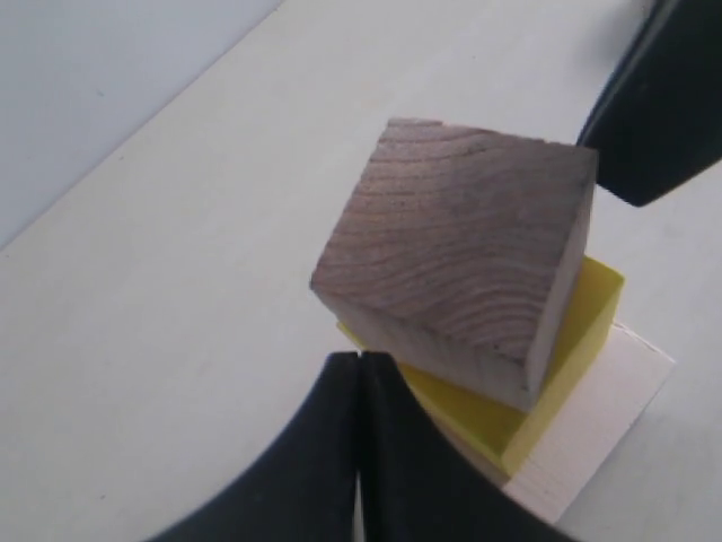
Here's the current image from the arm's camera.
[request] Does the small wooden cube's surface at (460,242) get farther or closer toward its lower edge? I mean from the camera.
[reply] Closer.
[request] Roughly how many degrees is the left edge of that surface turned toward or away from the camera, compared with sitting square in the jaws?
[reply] Away by 16°.
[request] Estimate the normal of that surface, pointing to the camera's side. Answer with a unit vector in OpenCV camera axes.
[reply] (-0.26, -0.40, -0.88)
